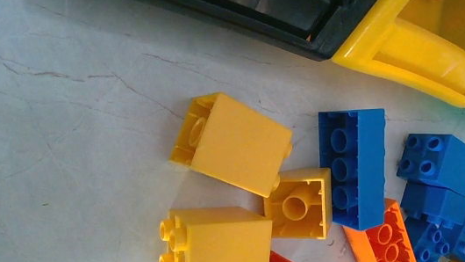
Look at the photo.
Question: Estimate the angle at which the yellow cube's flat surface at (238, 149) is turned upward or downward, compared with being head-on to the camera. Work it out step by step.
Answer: Normal (right, down, forward): (0.40, 0.01, -0.91)
Result: 3 deg down

